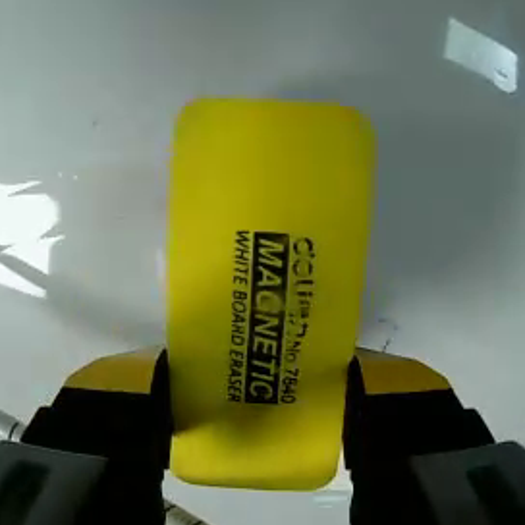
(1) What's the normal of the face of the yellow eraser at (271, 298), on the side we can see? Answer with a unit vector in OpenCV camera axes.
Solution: x=0.01, y=0.16, z=-0.99
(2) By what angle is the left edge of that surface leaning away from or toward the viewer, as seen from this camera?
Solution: toward the viewer by 2°
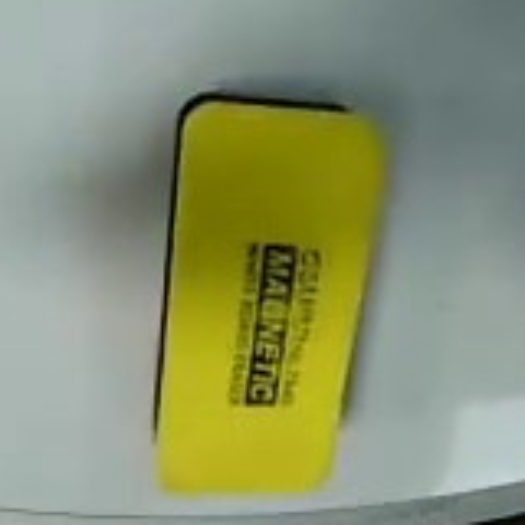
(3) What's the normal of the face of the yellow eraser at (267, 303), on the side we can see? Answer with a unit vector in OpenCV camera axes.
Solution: x=0.13, y=0.34, z=-0.93
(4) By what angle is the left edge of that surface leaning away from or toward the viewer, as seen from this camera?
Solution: toward the viewer by 9°
